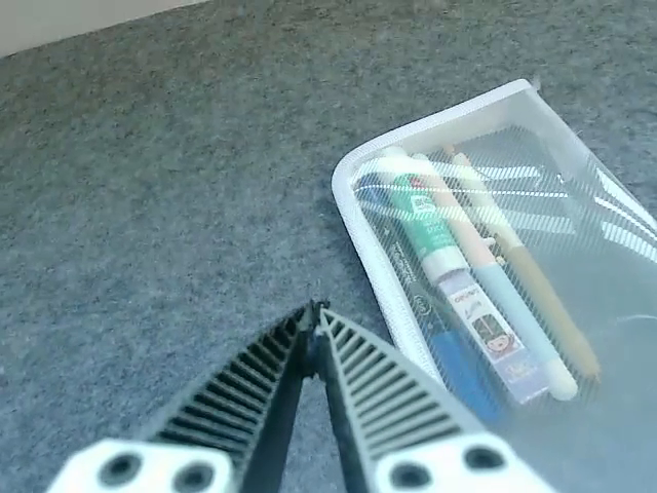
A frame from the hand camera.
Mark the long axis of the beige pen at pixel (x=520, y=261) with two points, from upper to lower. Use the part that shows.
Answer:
(x=453, y=156) and (x=596, y=379)
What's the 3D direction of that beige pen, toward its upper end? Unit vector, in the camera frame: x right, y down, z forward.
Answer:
x=-0.25, y=-0.76, z=0.60
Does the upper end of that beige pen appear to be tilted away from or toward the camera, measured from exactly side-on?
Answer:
Away.
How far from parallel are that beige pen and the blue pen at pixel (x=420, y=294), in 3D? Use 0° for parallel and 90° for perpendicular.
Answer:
4°.
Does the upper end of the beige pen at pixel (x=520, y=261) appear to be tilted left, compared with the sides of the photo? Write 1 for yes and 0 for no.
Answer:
1
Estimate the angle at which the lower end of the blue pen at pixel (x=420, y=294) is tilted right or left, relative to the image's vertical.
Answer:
28° right.
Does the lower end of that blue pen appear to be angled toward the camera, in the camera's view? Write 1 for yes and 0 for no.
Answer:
1
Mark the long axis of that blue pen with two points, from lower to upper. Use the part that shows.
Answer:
(x=490, y=422) and (x=358, y=179)
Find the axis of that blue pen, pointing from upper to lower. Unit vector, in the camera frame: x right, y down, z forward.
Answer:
x=0.32, y=0.74, z=-0.59
